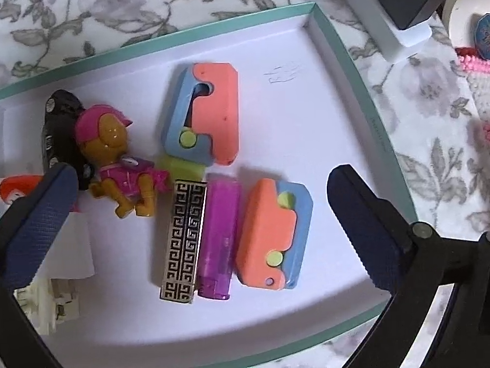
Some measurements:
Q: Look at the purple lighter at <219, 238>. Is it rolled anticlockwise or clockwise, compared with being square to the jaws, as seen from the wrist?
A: clockwise
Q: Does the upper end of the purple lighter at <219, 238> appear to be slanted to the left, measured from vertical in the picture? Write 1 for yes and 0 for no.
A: 0
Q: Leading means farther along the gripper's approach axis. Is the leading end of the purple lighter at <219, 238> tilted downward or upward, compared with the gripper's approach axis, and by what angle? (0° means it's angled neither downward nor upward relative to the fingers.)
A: upward by 48 degrees
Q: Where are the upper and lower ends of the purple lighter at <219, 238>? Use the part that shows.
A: <227, 176> and <209, 298>
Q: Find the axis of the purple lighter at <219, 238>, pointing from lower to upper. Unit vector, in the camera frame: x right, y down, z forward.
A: [0.10, -0.99, 0.14]
